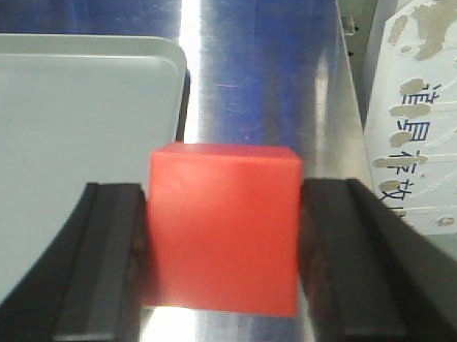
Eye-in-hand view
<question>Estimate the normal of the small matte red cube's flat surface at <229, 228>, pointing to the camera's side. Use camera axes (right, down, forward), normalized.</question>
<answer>(-0.05, 0.21, -0.98)</answer>
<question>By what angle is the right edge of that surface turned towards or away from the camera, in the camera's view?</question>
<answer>Towards by 3 deg</answer>
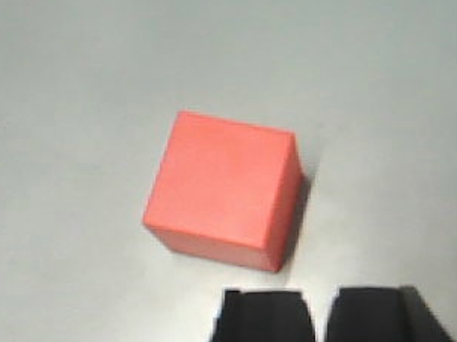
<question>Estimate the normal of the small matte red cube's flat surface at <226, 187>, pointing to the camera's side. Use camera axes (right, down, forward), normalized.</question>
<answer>(-0.13, -0.32, -0.94)</answer>
